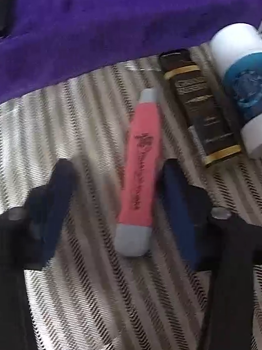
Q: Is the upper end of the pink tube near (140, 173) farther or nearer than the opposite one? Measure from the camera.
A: Farther
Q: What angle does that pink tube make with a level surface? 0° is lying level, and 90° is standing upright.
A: 3°
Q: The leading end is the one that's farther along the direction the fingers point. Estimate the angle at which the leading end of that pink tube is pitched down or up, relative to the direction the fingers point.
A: Up by 45°
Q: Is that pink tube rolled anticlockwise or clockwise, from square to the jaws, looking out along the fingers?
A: Clockwise
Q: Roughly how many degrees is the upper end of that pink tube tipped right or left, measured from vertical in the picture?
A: Right by 8°
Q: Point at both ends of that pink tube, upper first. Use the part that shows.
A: (150, 89) and (128, 257)
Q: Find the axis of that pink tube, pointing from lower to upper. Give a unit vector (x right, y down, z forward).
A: [0.14, -0.96, 0.23]
